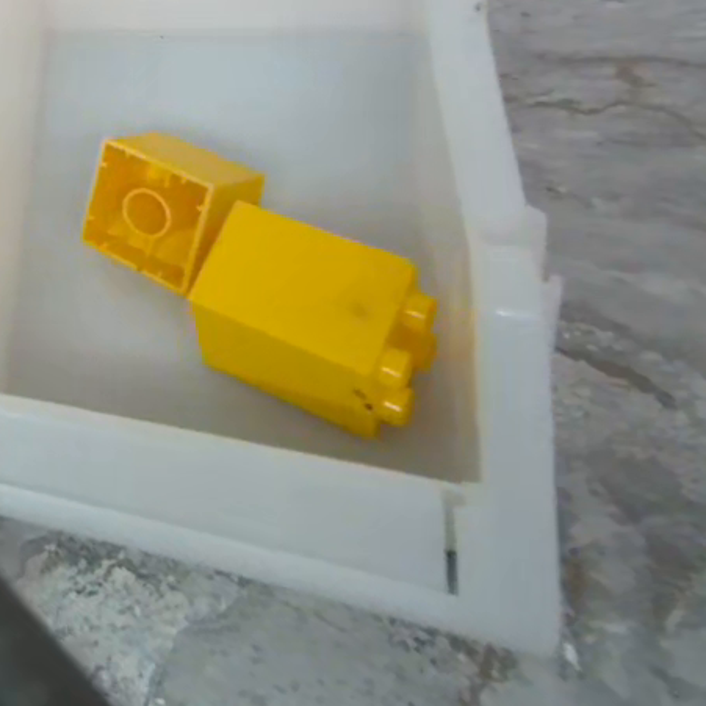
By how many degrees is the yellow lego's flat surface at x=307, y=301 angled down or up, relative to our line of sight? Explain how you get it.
Normal (right, down, forward): (0.04, -0.44, -0.90)
Result: 28° up
